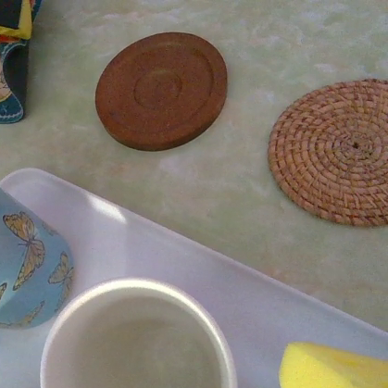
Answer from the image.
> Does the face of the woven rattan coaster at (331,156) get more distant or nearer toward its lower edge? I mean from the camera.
Nearer
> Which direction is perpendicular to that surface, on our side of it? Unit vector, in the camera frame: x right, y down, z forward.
x=-0.08, y=-0.38, z=-0.92
